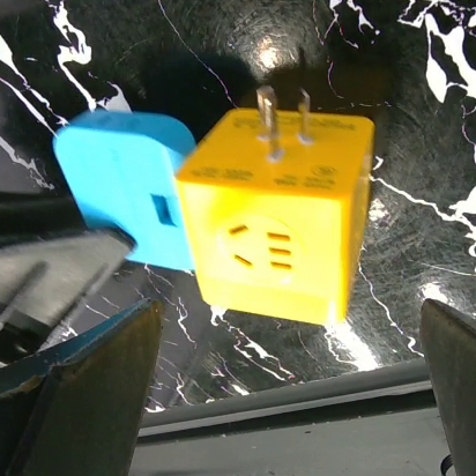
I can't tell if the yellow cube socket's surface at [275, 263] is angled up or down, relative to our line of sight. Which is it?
Down.
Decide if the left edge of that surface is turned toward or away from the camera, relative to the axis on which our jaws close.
Away.
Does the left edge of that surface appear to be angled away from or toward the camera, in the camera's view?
Away.
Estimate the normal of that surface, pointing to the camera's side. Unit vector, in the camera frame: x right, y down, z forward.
[-0.34, 0.61, -0.71]
